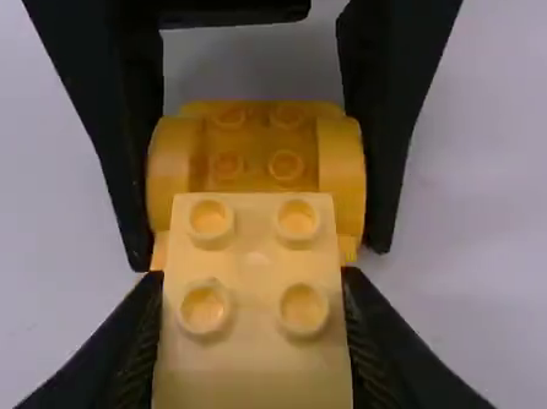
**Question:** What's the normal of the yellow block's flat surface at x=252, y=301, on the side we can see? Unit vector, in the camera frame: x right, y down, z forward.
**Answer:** x=0.04, y=-0.48, z=-0.88

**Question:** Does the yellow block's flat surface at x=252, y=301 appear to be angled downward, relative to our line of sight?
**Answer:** no

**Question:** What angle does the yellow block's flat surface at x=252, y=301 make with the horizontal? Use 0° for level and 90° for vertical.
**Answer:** 6 degrees

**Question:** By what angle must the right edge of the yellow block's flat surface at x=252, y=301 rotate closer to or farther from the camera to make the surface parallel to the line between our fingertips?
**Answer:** turn it closer to the camera by 1 degree

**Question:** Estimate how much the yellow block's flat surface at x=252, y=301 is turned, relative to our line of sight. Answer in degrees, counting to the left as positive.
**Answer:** 0

